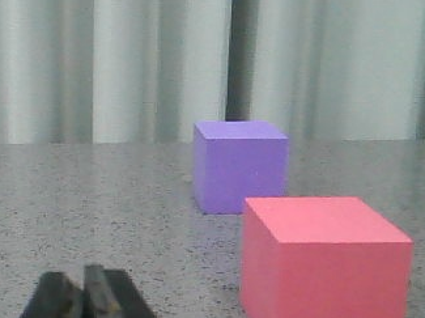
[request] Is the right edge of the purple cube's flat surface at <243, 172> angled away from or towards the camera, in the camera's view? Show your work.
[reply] Normal (right, down, forward): (0.18, 0.29, -0.94)
Result: away from the camera
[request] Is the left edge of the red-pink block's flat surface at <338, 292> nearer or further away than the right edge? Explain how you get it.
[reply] Normal (right, down, forward): (0.18, 0.27, -0.95)
Result: nearer
